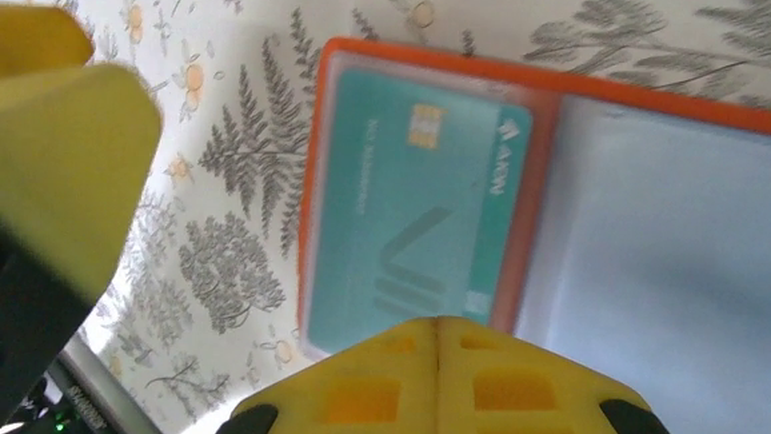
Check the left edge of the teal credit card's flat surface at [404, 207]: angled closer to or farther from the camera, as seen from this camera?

farther from the camera

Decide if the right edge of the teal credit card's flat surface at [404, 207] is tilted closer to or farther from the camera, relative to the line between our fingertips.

closer to the camera

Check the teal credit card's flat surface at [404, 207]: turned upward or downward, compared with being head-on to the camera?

downward

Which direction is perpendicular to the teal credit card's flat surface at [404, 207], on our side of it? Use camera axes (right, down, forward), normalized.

x=-0.42, y=0.26, z=-0.87

